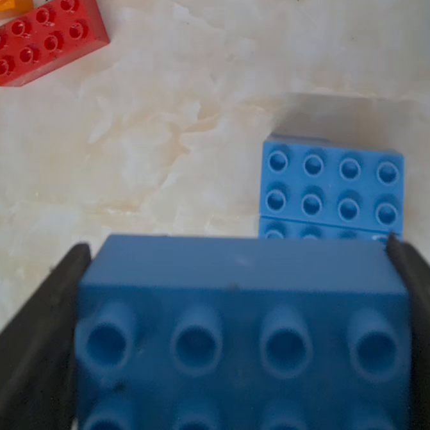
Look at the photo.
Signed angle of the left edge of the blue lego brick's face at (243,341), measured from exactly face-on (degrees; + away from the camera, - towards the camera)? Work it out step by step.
Normal (right, down, forward): x=-0.06, y=0.29, z=-0.96
Result: 0
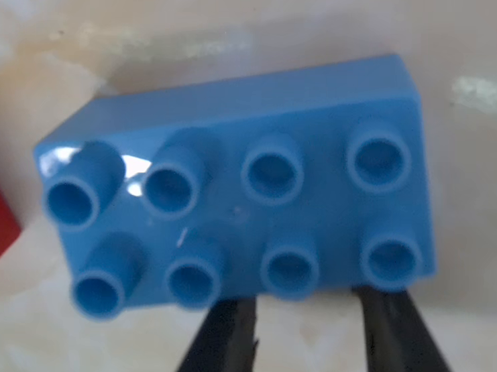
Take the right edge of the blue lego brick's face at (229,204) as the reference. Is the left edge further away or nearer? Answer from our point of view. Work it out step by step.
Normal (right, down, forward): x=-0.18, y=0.46, z=-0.87
Result: further away
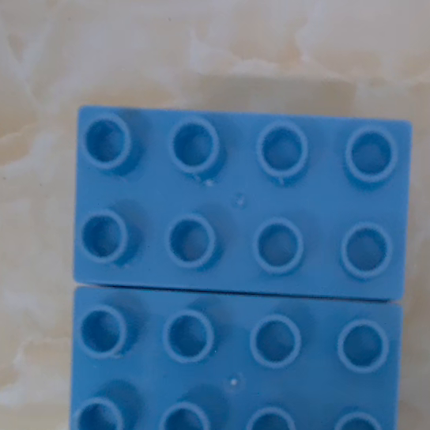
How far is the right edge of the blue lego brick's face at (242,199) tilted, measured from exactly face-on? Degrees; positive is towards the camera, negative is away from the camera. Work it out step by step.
Normal (right, down, forward): x=-0.18, y=-0.19, z=-0.96
Result: 8
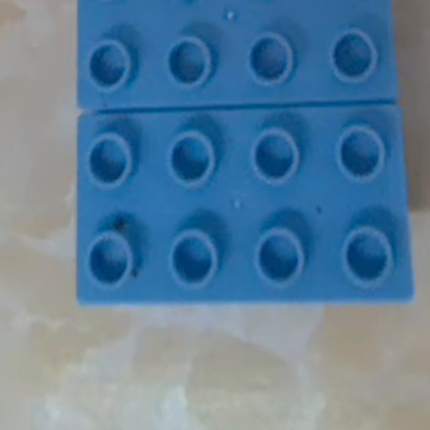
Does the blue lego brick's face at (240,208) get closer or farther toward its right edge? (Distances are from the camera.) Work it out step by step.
Normal (right, down, forward): x=-0.18, y=0.08, z=-0.98
Result: closer
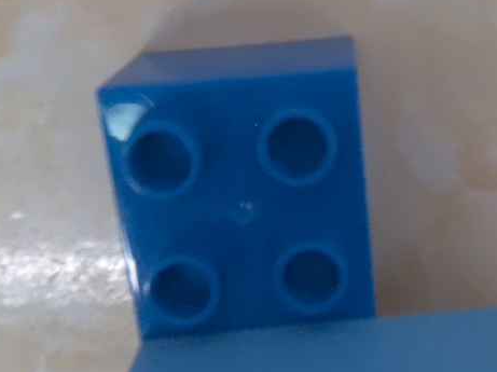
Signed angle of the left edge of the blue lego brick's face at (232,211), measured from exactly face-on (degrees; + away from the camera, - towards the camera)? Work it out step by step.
Normal (right, down, forward): x=-0.09, y=0.40, z=-0.91
Result: 7
